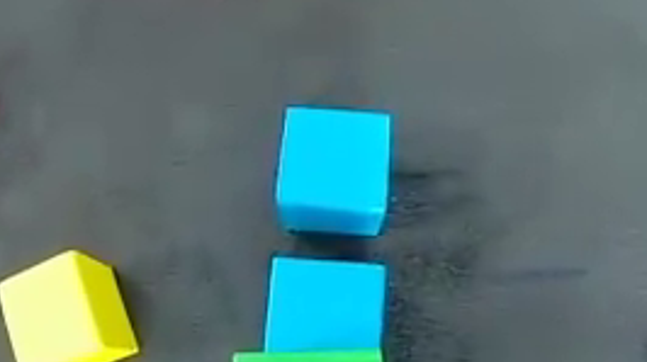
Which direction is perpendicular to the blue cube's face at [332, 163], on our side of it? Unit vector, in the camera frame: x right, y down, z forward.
x=0.00, y=-0.31, z=-0.95
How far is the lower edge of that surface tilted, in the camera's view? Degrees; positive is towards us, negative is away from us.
20
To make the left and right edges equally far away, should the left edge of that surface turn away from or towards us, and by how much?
turn it away from us by 1°
